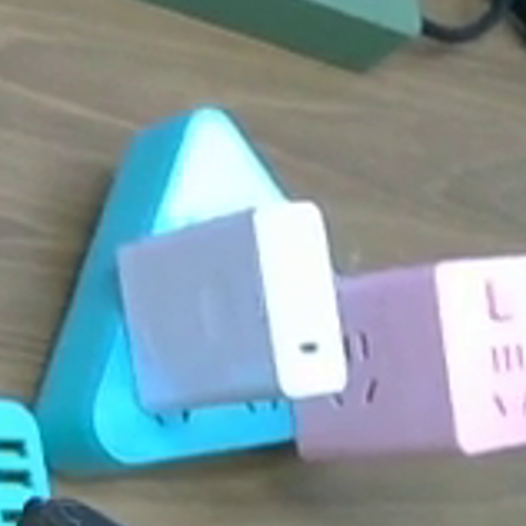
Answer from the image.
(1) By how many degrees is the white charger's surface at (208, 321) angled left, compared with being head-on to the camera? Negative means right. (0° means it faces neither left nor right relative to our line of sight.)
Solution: 43
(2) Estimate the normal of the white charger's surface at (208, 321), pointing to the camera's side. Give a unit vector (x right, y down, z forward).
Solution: [-0.66, 0.03, -0.75]
